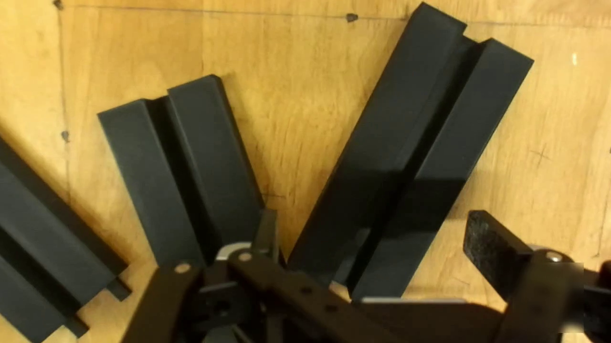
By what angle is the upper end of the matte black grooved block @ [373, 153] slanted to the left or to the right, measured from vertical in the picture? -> 28 degrees right
